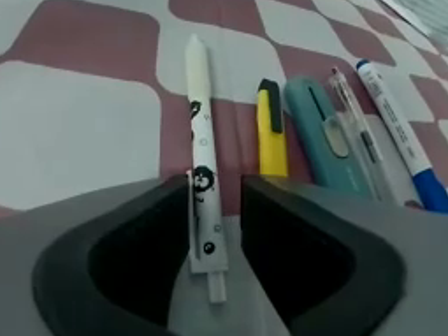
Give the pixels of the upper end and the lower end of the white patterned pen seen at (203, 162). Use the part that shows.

(196, 35) and (213, 304)

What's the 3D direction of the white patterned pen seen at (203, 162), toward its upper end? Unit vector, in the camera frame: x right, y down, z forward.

x=-0.10, y=-0.92, z=0.38

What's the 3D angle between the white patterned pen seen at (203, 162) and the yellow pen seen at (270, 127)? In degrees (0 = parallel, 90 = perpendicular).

9 degrees

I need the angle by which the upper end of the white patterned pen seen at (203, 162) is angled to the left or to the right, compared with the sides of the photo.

to the left by 4 degrees

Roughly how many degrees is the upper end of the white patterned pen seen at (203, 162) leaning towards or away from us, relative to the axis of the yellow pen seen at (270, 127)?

away from us by 5 degrees

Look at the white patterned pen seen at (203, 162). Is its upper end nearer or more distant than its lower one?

more distant

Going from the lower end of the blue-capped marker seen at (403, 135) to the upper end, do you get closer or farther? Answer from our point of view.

farther

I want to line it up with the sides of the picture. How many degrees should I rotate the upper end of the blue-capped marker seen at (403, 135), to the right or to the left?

turn it to the right by 27 degrees

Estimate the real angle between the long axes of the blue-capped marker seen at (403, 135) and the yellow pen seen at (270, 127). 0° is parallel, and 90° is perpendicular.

8 degrees

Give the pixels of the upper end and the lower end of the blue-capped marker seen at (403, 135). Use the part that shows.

(361, 60) and (442, 219)

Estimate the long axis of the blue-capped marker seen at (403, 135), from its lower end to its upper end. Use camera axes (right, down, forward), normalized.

x=-0.11, y=-0.93, z=0.34

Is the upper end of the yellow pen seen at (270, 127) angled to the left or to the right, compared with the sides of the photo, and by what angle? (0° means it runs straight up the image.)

to the left by 5 degrees

